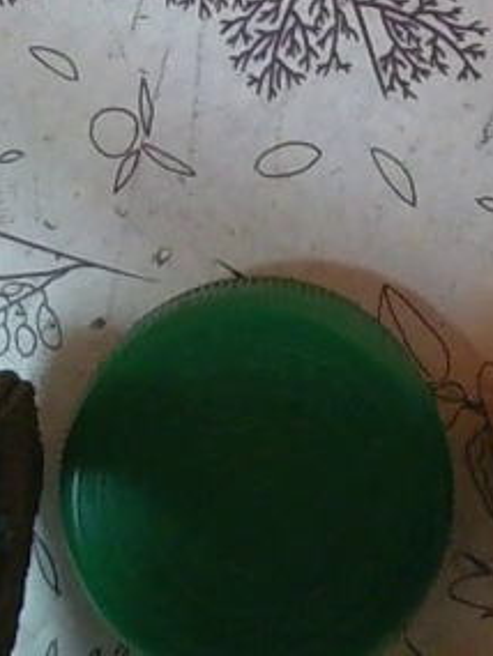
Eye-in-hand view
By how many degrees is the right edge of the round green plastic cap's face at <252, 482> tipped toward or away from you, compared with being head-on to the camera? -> Toward by 1 deg.
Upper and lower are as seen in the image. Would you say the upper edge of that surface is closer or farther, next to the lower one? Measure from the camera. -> Closer.
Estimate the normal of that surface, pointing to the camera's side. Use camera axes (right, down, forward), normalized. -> [-0.03, 0.17, -0.99]
